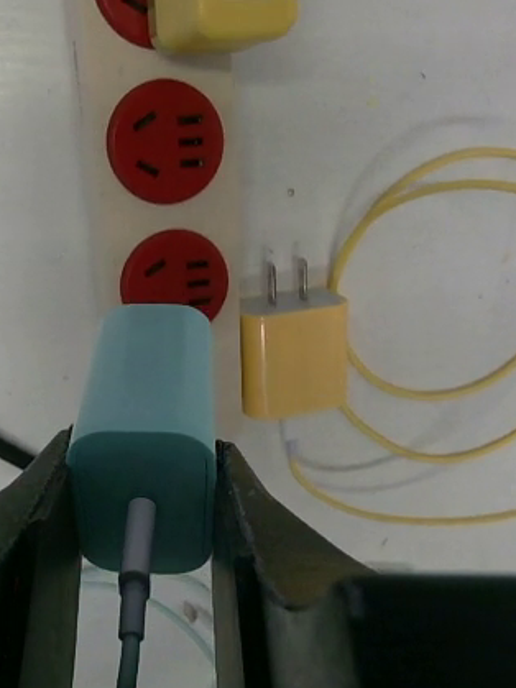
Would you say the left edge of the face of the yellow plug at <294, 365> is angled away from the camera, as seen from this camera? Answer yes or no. no
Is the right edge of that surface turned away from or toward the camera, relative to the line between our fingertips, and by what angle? 13° away from the camera
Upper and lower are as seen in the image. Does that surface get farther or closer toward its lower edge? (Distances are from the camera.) farther
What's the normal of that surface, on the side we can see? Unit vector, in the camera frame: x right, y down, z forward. x=0.32, y=0.32, z=-0.89
